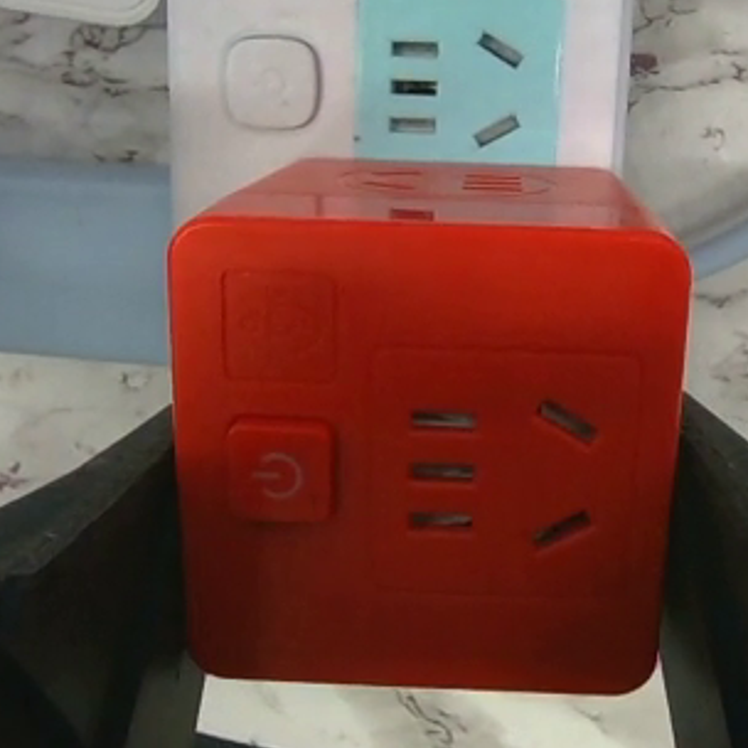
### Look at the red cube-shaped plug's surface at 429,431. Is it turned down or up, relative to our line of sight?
Down

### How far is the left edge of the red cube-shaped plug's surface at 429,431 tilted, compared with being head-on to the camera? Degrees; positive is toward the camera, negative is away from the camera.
-4

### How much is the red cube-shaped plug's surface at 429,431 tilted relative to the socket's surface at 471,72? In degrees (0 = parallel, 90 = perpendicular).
2°

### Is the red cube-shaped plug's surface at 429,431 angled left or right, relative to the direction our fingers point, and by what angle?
1° left

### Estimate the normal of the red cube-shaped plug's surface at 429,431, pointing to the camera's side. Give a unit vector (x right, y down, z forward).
[-0.12, 0.32, -0.94]

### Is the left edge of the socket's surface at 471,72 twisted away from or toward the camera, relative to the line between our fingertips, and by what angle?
2° away from the camera

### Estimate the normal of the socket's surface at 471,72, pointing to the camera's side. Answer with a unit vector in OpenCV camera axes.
[-0.14, 0.30, -0.94]

